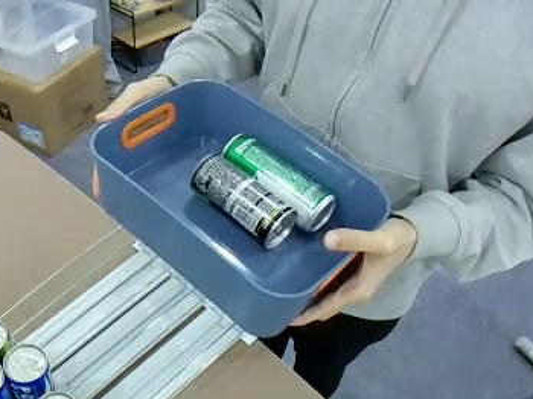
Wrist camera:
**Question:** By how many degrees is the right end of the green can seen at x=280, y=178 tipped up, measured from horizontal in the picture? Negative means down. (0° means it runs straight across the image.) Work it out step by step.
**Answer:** Ends: right x=329, y=218; left x=230, y=139
Result: -39

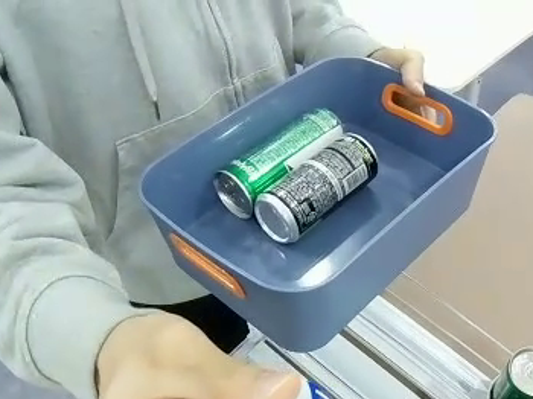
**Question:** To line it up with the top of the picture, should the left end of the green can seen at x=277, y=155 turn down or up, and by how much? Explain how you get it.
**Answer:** Ends: left x=219, y=197; right x=336, y=115
Result: turn it up by 35 deg

